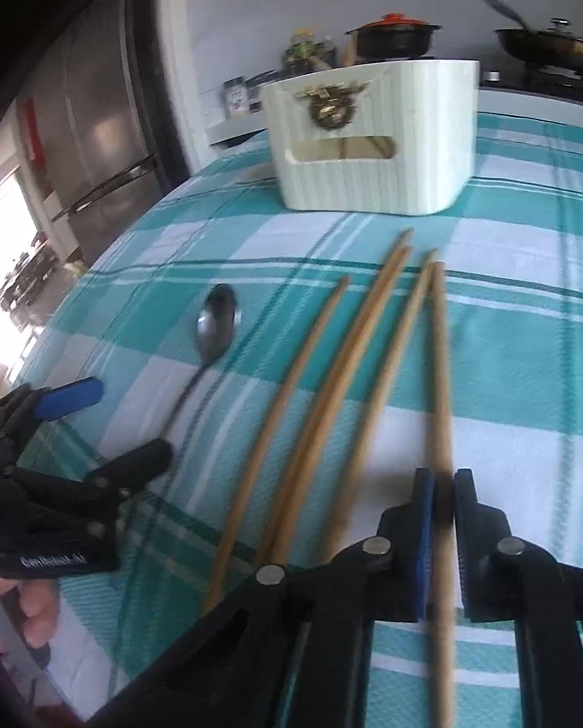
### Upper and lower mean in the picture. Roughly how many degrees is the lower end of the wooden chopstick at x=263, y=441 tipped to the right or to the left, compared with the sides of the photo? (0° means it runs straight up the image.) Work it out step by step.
Ends: lower x=207, y=614; upper x=347, y=276
Result: left by 22 degrees

